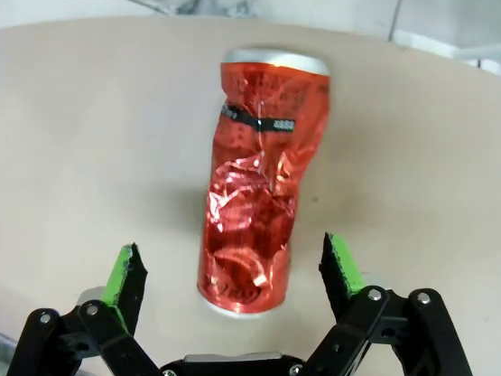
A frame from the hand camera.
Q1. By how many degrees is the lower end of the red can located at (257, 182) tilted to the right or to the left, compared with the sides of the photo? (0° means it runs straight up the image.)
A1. Left by 10°

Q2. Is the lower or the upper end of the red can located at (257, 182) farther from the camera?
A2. Lower

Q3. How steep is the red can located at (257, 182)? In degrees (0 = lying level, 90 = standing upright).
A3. 1°

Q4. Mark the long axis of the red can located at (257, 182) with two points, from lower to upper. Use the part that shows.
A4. (233, 314) and (278, 50)

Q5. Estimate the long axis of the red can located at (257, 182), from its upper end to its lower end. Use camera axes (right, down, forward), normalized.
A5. x=-0.16, y=0.95, z=0.28

